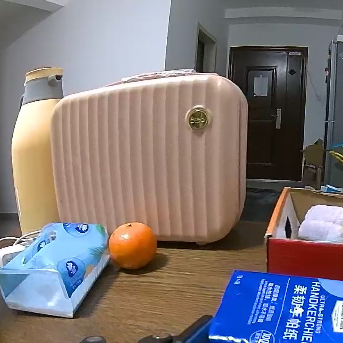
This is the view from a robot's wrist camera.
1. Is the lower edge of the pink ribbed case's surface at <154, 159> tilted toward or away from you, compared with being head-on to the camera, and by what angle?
8° away.
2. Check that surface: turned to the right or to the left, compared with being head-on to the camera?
Left.
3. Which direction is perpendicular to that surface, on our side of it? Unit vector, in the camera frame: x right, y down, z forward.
(-0.35, 0.16, -0.92)
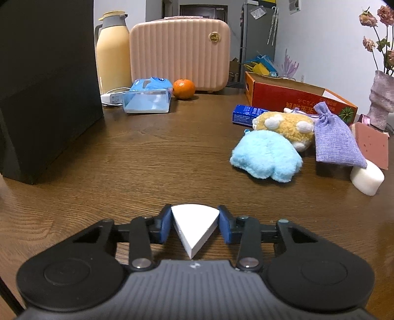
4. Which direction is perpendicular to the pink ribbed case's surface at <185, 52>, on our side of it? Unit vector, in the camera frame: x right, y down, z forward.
(-0.07, 0.56, -0.82)
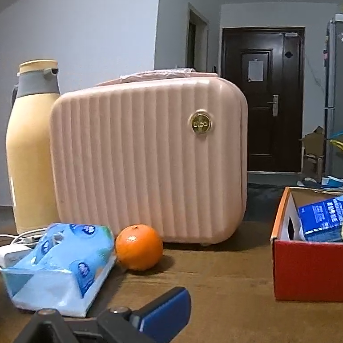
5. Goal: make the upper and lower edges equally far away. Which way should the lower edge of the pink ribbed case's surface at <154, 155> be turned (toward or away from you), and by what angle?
Turn it 9° toward me.
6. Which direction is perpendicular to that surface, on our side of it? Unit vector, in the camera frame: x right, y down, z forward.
(-0.31, 0.19, -0.93)
